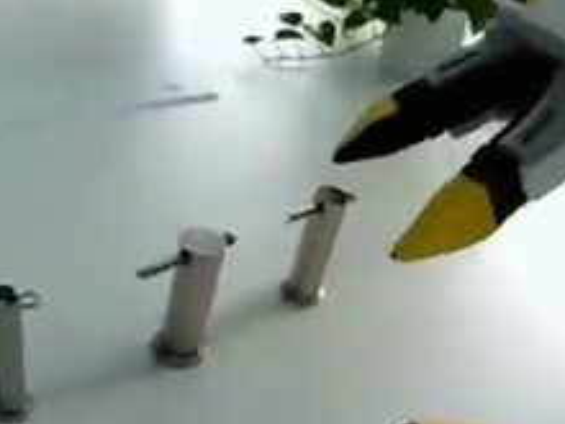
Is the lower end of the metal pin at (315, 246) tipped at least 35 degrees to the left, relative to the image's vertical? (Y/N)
N
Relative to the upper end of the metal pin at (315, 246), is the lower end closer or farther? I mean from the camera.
farther
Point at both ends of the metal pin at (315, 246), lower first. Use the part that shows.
(296, 305) and (332, 186)
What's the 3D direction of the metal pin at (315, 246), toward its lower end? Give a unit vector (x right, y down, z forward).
x=-0.22, y=0.86, z=0.47
